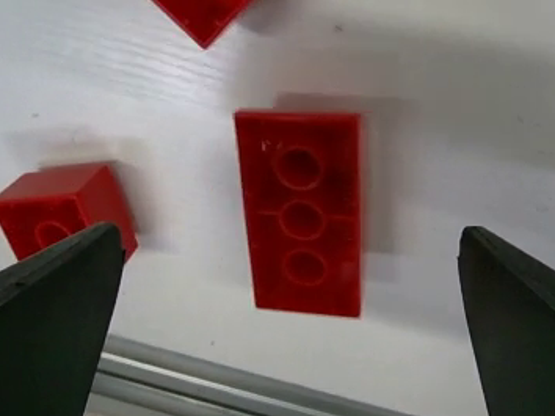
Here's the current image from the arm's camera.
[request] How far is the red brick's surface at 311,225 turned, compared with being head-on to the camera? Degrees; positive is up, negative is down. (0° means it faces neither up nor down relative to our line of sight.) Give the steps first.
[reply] Normal (right, down, forward): (-0.32, 0.48, -0.82)
Result: -32
